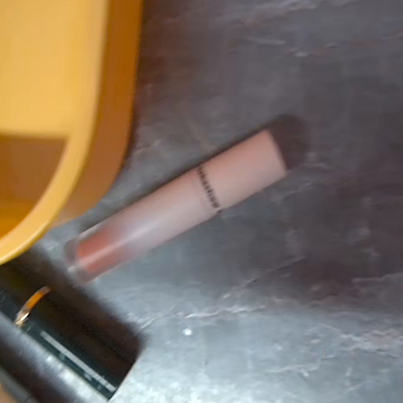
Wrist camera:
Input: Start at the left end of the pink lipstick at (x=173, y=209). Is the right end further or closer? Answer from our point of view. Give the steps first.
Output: Ends: right (x=280, y=151); left (x=69, y=266)
Axis, left to right (right, down, forward): (0.88, -0.44, -0.17)
Result: Closer.
